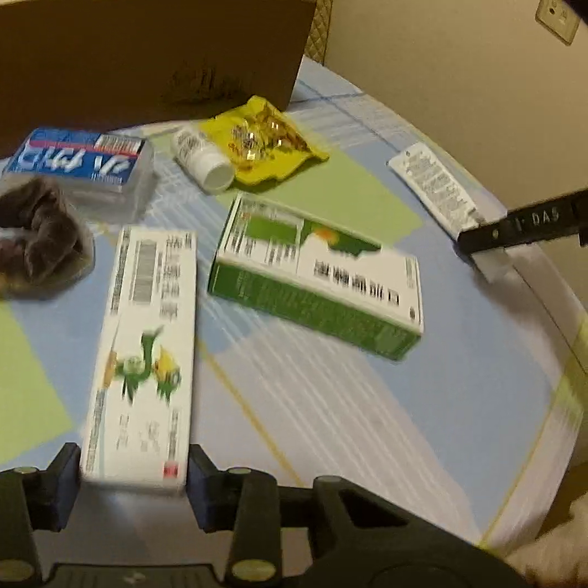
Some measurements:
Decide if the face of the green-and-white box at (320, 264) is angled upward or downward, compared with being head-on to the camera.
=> up
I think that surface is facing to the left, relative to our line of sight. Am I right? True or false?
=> false
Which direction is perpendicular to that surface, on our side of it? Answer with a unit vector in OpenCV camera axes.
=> [0.32, -0.59, -0.74]
